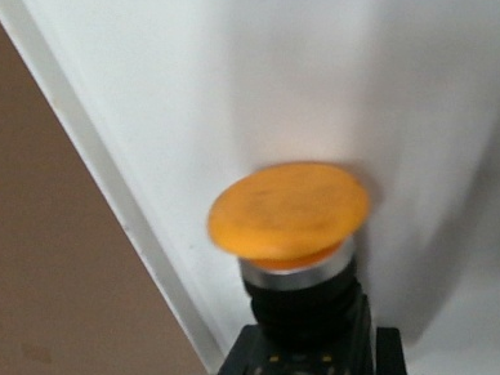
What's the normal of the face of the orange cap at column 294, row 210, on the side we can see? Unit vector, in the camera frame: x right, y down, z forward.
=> x=-0.15, y=-0.74, z=-0.66
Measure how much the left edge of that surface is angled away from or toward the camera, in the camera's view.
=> 8 deg away
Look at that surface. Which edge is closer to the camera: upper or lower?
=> Lower
